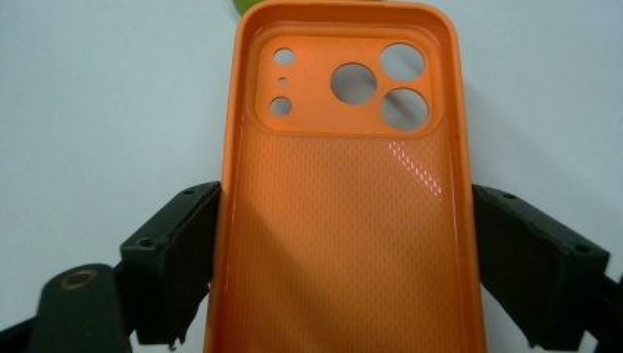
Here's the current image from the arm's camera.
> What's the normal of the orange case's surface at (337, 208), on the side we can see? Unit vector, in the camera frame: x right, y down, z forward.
x=-0.01, y=-0.23, z=-0.97
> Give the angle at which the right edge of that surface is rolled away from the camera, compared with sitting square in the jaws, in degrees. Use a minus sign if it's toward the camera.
-1
